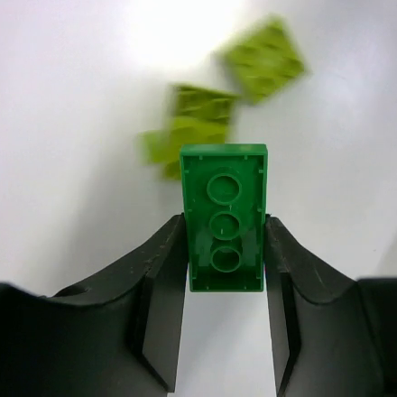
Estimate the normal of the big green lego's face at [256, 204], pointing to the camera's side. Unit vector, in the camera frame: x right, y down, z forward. (-0.07, 0.46, -0.89)
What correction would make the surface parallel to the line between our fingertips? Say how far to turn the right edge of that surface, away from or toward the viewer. Turn it 2° toward the viewer.
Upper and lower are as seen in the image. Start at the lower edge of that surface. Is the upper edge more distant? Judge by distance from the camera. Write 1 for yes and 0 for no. 0
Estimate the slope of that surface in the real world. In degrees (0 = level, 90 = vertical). 12°.
